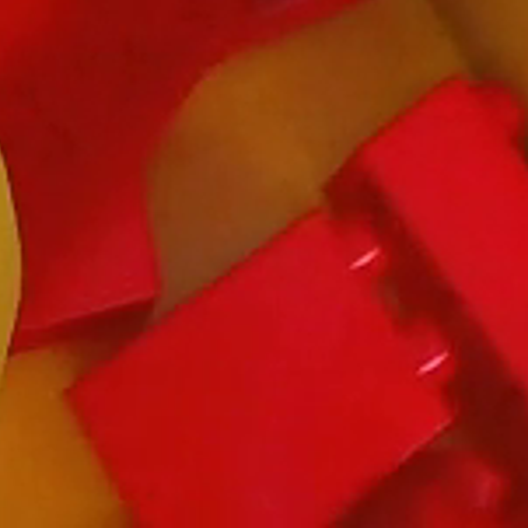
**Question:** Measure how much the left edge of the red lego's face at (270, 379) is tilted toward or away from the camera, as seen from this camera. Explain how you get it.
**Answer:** Normal (right, down, forward): [0.11, -0.13, -0.99]
Result: toward by 6°

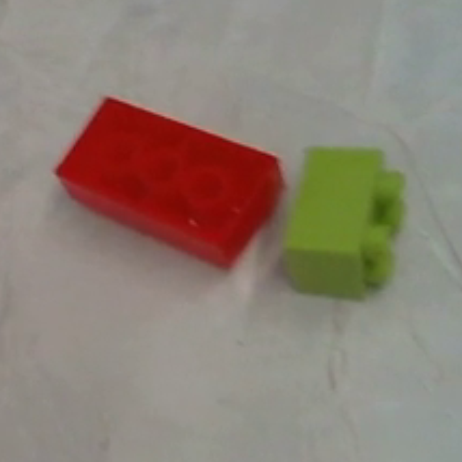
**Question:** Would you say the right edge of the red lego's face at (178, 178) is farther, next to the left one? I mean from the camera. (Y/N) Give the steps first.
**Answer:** Normal (right, down, forward): [-0.23, -0.38, -0.90]
Result: N

